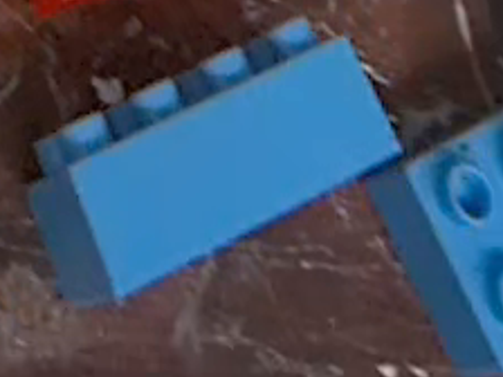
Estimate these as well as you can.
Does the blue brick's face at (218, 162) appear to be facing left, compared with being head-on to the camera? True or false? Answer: False.
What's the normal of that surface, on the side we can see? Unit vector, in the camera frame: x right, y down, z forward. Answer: [0.39, -0.11, -0.92]
